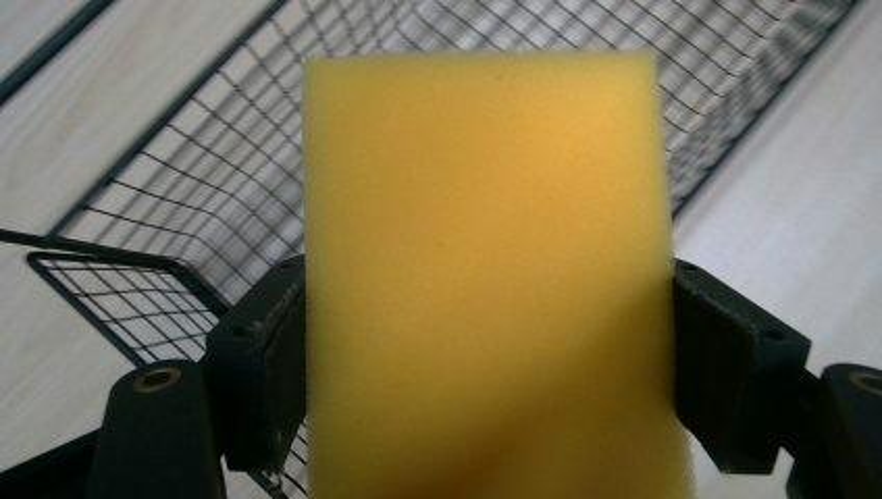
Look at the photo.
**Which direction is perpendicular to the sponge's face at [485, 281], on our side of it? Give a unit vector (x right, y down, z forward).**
x=0.05, y=-0.03, z=-1.00

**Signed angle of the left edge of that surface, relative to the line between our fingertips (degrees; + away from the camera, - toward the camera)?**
-3

